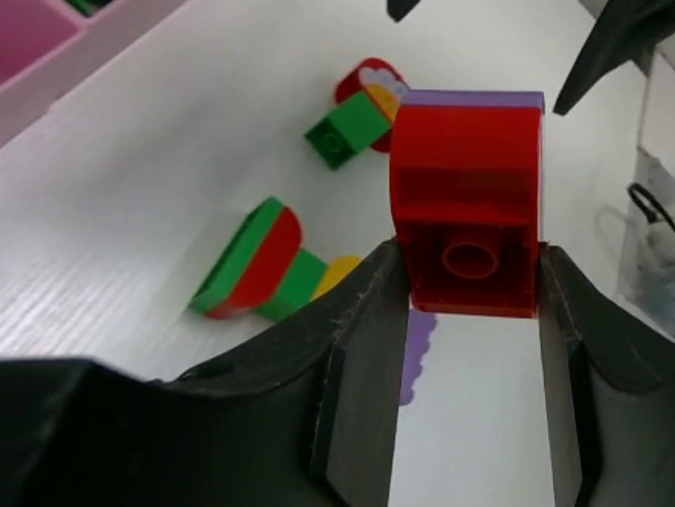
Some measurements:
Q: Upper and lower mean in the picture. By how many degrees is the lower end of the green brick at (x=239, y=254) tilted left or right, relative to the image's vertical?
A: Left by 34°
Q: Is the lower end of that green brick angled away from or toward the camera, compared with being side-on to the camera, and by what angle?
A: Toward by 22°
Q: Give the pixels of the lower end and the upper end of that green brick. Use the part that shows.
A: (x=199, y=313) and (x=276, y=198)
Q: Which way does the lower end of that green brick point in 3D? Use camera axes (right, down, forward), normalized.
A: x=-0.42, y=0.80, z=-0.43
